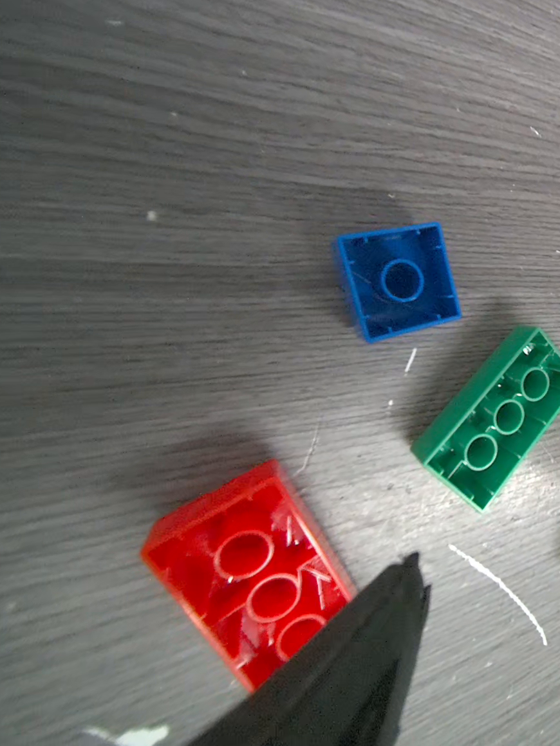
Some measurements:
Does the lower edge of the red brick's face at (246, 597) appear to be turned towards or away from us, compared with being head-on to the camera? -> away
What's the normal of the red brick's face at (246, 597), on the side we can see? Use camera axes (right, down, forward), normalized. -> [0.02, 0.15, -0.99]
